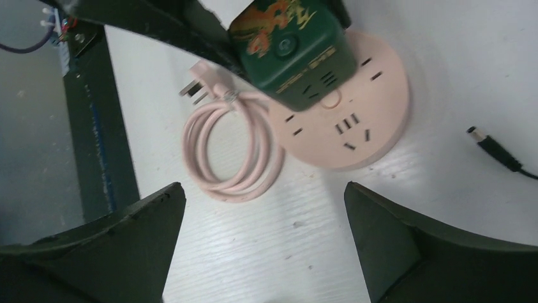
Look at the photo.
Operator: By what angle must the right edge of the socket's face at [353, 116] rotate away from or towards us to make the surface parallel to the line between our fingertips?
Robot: turn it 27 degrees away from us
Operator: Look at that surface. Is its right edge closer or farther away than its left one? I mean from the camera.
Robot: closer
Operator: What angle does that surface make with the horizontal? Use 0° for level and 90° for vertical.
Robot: 3 degrees
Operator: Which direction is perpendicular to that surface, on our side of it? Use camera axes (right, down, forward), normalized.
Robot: [-0.45, -0.05, -0.89]
